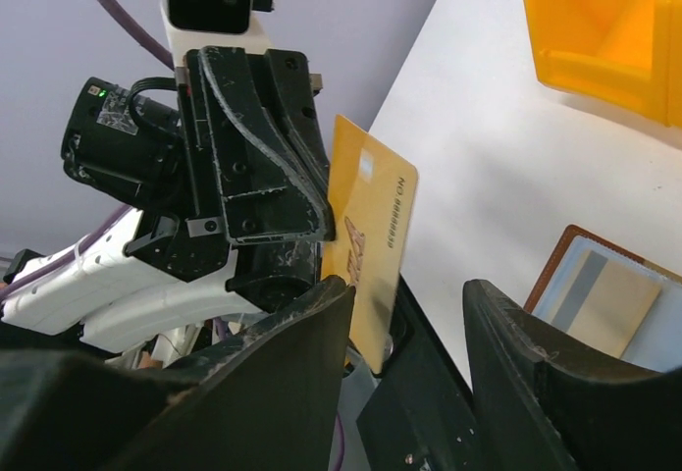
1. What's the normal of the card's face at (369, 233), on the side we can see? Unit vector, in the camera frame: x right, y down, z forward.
(-0.90, 0.13, -0.43)
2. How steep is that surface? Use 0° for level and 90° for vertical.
24 degrees
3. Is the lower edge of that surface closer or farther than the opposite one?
farther
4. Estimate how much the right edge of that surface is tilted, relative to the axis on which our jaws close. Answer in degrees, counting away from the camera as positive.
-54
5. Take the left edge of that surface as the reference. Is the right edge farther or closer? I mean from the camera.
closer
